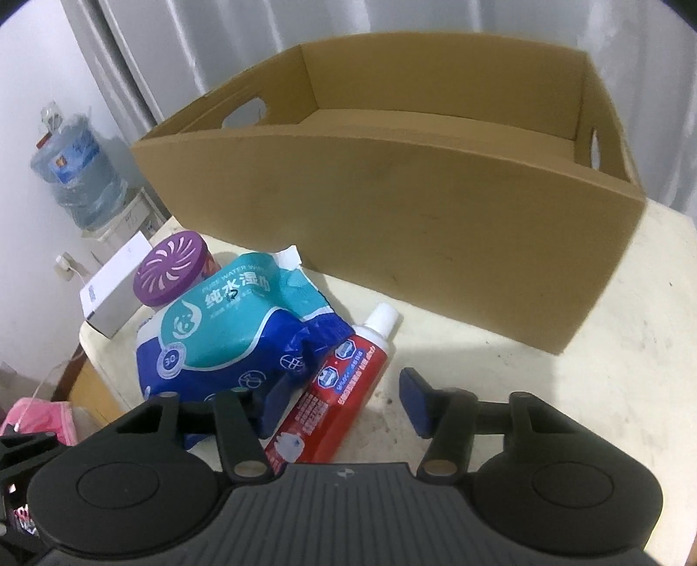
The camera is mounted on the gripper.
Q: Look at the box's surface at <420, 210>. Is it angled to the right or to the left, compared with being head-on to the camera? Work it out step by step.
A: Normal (right, down, forward): x=-0.50, y=0.74, z=-0.45
Result: To the left.
